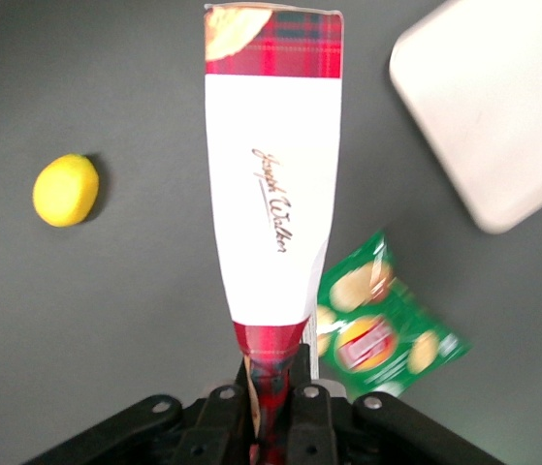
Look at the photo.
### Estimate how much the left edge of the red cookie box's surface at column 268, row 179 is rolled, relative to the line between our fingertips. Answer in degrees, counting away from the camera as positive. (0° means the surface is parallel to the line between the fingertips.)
-6

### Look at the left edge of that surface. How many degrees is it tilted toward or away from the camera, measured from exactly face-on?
toward by 1°

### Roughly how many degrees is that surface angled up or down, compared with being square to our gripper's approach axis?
up by 1°

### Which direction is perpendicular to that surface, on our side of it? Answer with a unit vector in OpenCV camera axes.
[0.03, 0.14, -0.99]

